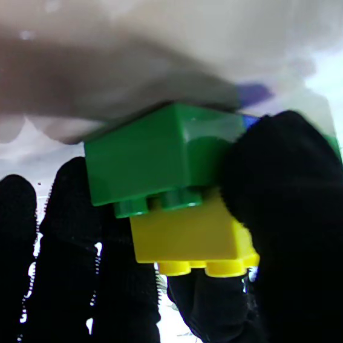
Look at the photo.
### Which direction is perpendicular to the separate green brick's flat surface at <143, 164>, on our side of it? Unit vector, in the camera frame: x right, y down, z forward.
x=-0.44, y=0.00, z=-0.90

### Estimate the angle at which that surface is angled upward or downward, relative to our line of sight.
Up by 1°

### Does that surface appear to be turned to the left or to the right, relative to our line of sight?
Left

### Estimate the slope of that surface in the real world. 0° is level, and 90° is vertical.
86°

